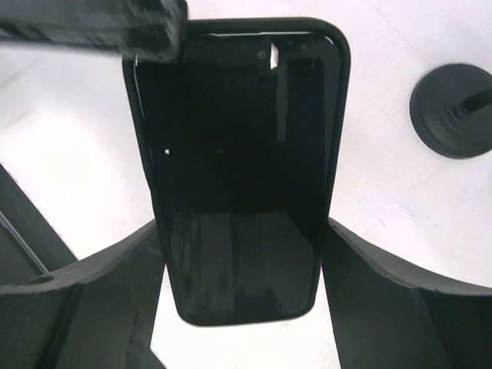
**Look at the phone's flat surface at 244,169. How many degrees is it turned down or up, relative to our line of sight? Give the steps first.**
Normal (right, down, forward): [0.08, 0.48, -0.87]
Result: Down by 26°

